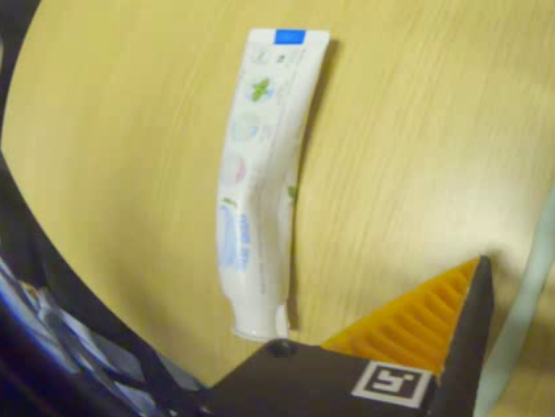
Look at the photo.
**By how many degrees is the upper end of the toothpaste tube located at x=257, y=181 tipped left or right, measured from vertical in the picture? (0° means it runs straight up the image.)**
6° right

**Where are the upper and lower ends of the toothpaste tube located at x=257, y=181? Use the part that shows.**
x=294, y=23 and x=258, y=340

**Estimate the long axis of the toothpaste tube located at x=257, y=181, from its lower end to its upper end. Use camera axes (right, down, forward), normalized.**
(0.12, -0.99, 0.01)

